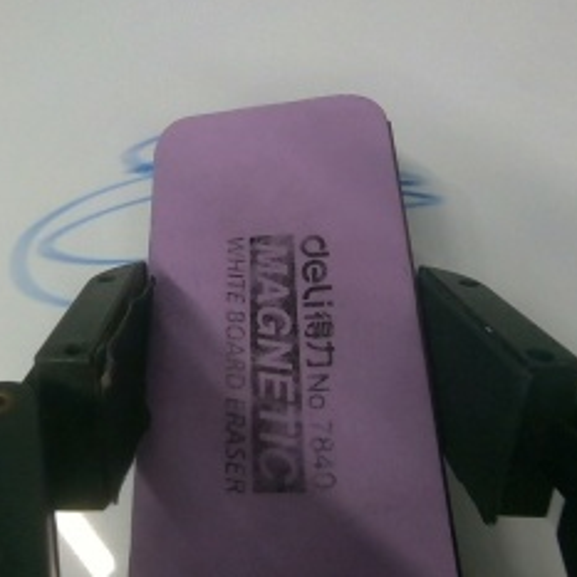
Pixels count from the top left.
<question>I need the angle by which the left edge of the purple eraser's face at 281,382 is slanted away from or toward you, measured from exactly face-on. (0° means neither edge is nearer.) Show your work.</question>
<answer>Normal (right, down, forward): [-0.05, -0.35, -0.94]
Result: 3° away from me</answer>
